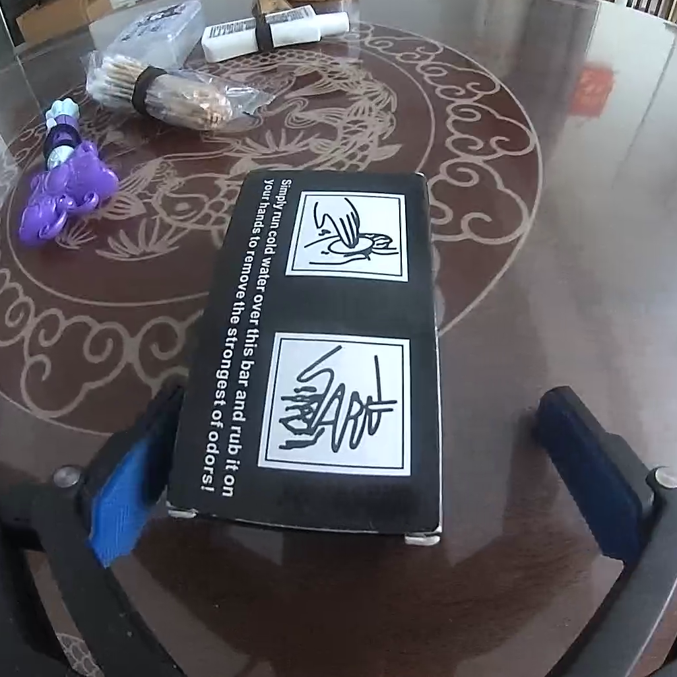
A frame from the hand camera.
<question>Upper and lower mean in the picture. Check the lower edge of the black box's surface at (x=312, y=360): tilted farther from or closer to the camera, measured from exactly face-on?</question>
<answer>closer</answer>
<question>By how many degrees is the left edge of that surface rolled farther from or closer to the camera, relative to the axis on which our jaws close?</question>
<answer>1 degree farther</answer>
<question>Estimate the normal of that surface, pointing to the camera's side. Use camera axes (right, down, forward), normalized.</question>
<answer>(-0.06, -0.45, -0.89)</answer>
